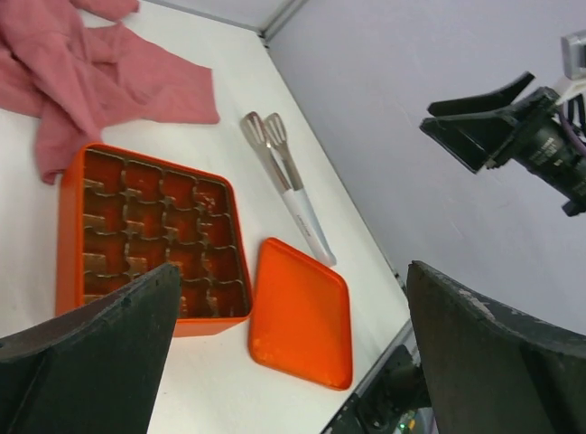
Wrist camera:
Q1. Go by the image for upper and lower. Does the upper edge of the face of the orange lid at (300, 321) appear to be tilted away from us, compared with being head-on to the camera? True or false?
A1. True.

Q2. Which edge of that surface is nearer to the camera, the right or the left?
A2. The left edge.

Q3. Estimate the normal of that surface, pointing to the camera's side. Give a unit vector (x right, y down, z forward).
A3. x=0.69, y=-0.43, z=-0.59

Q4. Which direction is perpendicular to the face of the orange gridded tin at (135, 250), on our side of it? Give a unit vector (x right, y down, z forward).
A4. x=0.66, y=-0.44, z=-0.61

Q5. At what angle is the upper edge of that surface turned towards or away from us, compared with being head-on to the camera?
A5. Away from us by 24 degrees.

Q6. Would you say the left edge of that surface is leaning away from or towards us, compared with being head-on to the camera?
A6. Towards us.

